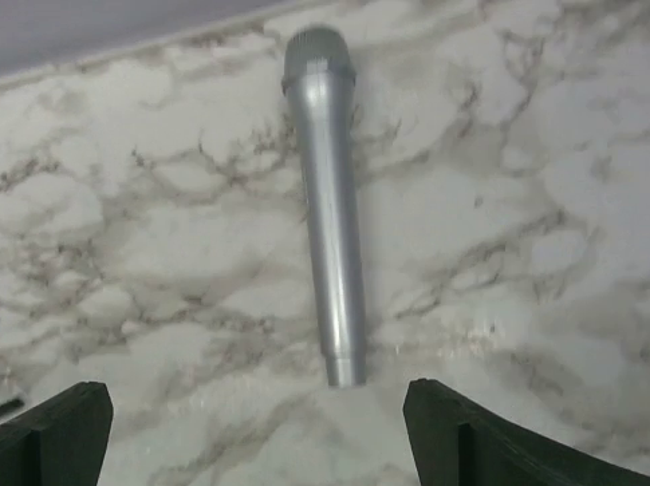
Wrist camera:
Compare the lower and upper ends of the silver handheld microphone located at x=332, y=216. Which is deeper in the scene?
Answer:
the upper end
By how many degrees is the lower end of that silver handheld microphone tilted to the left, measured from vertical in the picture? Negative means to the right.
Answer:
-5
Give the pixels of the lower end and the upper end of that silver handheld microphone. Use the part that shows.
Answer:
x=346, y=386 and x=315, y=26
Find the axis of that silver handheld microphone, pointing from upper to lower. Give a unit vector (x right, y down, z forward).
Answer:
x=0.09, y=0.98, z=-0.16
